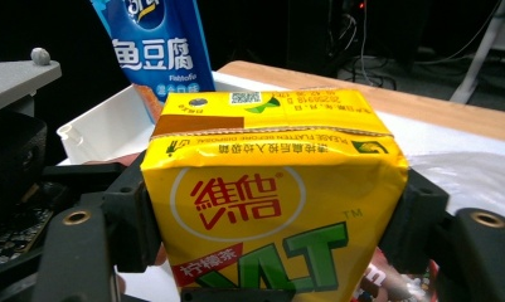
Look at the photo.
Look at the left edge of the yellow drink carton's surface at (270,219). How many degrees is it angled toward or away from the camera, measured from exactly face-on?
5° toward the camera.

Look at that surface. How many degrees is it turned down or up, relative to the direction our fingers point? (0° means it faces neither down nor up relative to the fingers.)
11° down.

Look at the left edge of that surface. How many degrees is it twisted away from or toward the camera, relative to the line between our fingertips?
2° away from the camera.

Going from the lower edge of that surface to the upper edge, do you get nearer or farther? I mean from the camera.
Nearer.

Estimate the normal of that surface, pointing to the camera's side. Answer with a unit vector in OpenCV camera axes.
[0.02, 0.47, -0.88]

